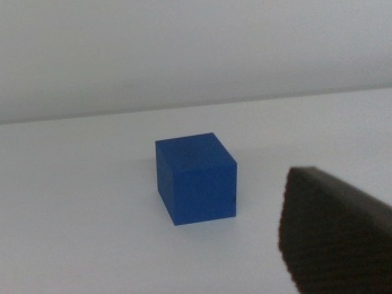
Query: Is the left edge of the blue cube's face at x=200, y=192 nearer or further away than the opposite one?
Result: Nearer
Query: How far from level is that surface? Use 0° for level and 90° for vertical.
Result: 87°
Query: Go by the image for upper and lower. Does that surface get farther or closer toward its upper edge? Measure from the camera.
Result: Closer
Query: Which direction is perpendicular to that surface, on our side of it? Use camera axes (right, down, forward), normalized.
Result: x=0.28, y=0.46, z=-0.84
